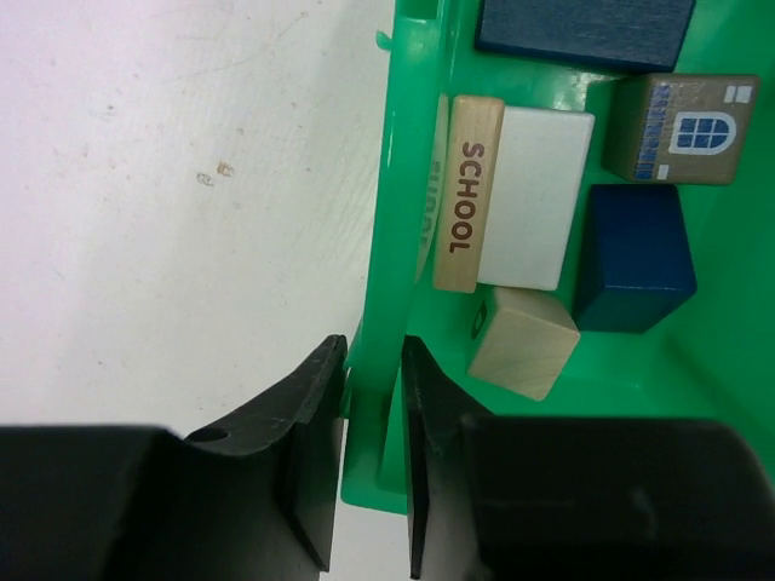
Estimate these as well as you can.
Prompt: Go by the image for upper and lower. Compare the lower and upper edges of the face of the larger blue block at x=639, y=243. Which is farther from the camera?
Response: Upper.

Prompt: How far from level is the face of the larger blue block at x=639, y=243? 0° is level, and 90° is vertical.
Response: 37°.

